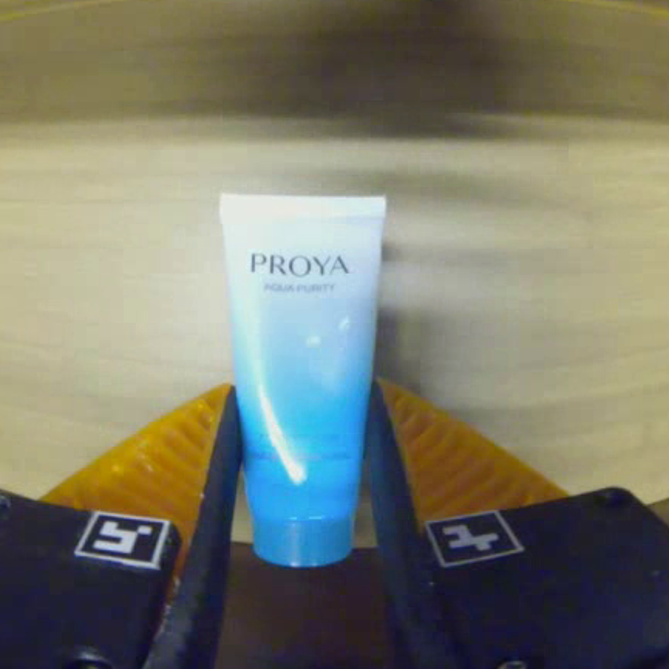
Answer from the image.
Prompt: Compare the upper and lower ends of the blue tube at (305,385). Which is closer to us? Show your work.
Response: Ends: upper (312,195); lower (299,568)
Axis, lower to upper (right, down, forward): (0.03, -0.97, -0.24)
Result: The upper end.

